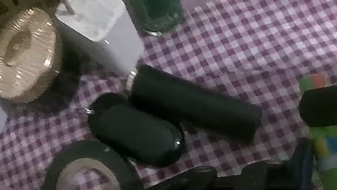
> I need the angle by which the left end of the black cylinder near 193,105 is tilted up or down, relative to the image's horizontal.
19 deg up
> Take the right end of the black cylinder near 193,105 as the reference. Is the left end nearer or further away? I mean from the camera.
Further away
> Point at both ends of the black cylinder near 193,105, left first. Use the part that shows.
129,82 and 258,126
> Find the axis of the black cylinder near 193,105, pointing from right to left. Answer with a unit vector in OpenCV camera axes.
(-0.90, -0.30, 0.33)
